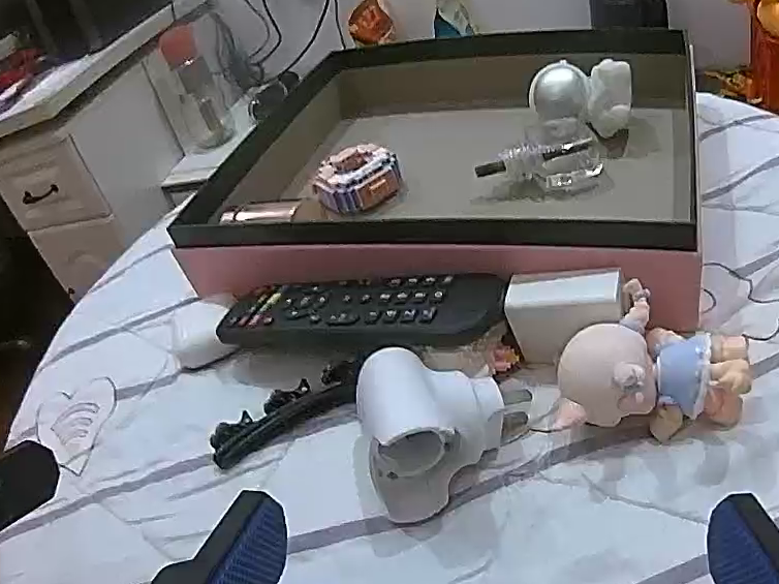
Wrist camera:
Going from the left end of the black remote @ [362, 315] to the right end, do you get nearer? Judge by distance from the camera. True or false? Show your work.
Ends: right [509, 309]; left [215, 323]
Axis, left to right (right, down, forward): [0.88, -0.05, -0.47]
Result: True.
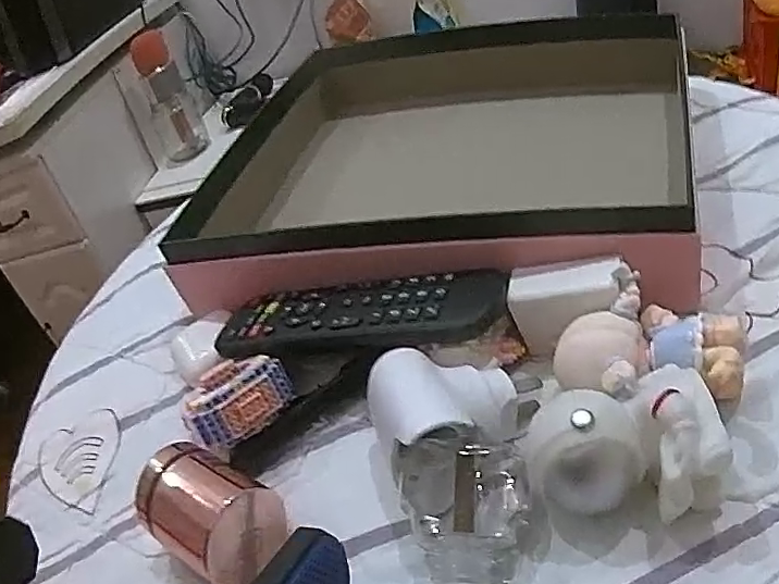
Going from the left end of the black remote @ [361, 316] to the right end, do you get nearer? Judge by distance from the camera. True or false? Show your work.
Ends: right [510, 300]; left [214, 335]
Axis, left to right (right, down, forward): [0.90, -0.11, -0.43]
Result: True.
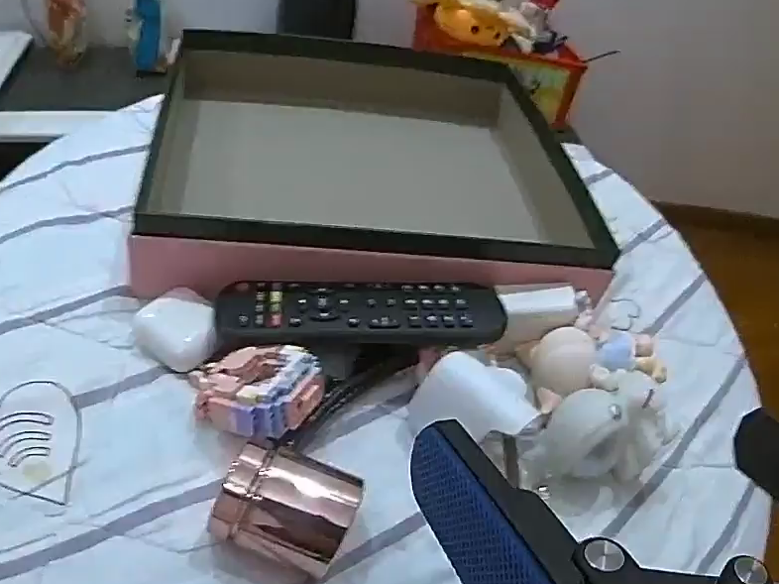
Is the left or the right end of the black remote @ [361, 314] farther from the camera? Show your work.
Ends: right [507, 311]; left [215, 313]
Axis, left to right (right, down, forward): [0.98, 0.00, 0.20]
Result: Right.
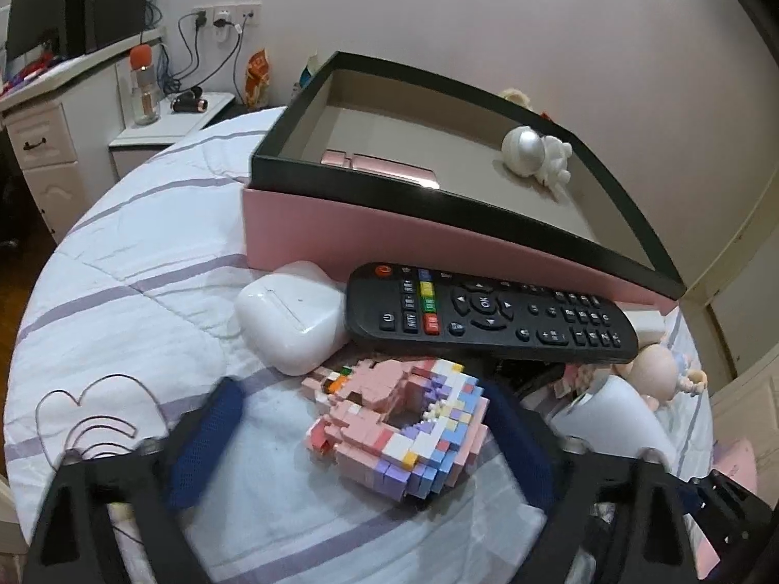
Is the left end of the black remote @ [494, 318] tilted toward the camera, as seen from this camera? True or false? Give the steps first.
Ends: left [345, 297]; right [639, 338]
Axis, right to left (right, down, forward): [-0.98, -0.14, -0.10]
Result: True.
